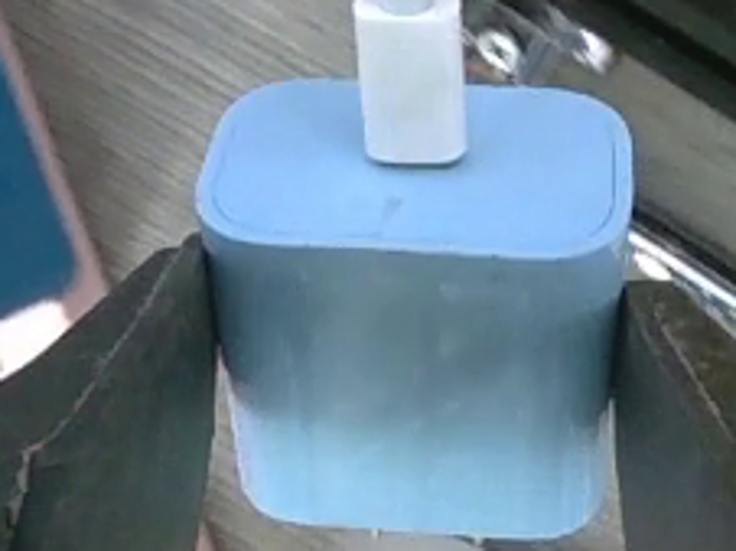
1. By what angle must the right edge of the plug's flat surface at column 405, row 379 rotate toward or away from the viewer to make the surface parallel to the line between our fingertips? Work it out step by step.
Normal (right, down, forward): [-0.16, 0.65, -0.74]
Line between the fingertips: [1.00, 0.01, -0.05]
Result: turn it away from the viewer by 6°
